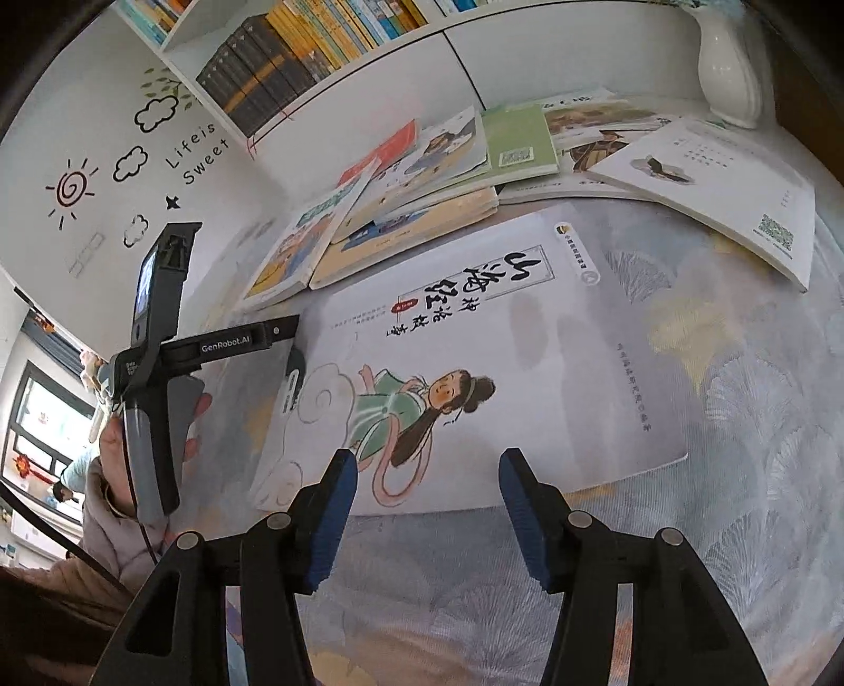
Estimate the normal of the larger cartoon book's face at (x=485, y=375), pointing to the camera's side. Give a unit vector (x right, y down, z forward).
(-0.46, -0.54, -0.71)
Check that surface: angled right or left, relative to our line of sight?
left
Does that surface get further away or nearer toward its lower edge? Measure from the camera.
nearer
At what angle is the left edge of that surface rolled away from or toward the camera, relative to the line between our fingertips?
away by 27°
